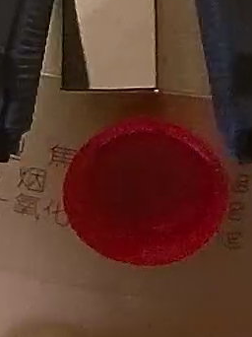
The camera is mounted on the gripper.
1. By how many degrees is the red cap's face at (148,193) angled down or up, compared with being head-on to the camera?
8° down
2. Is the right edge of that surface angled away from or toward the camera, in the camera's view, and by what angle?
7° toward
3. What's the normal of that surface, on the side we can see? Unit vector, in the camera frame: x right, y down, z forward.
(-0.15, 0.09, -0.98)
